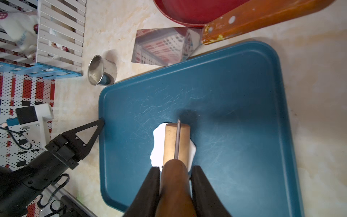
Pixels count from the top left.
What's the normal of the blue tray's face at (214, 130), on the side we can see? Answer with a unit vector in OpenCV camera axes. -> x=-0.46, y=-0.02, z=-0.89
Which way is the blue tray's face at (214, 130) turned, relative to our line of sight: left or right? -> Left
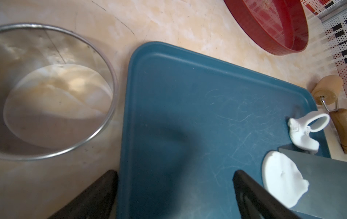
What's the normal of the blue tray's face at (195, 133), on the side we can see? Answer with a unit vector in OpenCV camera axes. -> x=0.40, y=-0.22, z=-0.89
